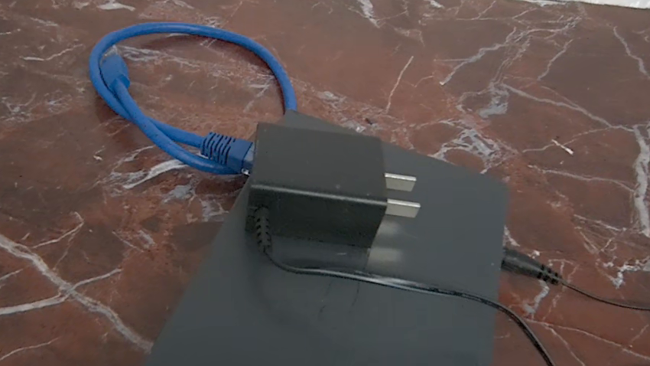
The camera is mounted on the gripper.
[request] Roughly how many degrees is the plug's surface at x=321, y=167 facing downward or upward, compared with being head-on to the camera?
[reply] upward by 43°
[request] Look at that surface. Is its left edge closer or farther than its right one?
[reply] closer
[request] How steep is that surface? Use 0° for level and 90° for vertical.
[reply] 3°
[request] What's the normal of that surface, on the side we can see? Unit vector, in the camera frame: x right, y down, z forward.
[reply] x=0.20, y=-0.65, z=-0.73
